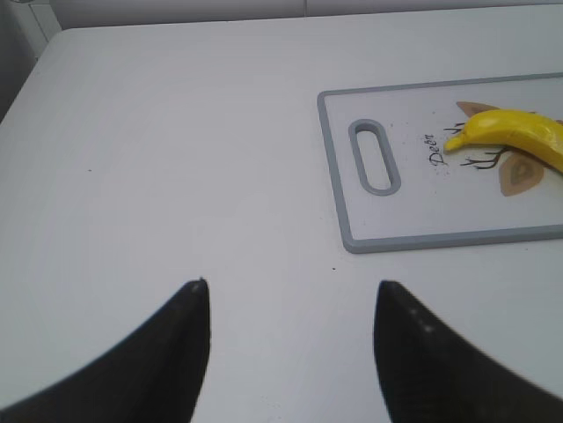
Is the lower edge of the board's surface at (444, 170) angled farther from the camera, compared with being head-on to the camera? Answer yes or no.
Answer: No.
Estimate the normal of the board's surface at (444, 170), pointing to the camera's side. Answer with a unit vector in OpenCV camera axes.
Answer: x=-0.05, y=-0.61, z=-0.79
